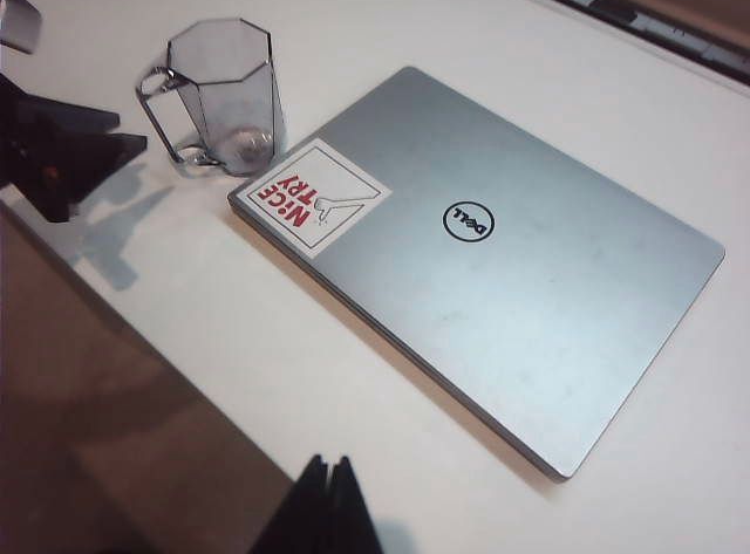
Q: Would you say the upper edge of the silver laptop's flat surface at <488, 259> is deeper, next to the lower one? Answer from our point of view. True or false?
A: true
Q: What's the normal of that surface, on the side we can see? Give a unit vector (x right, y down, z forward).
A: [-0.01, -0.52, -0.86]
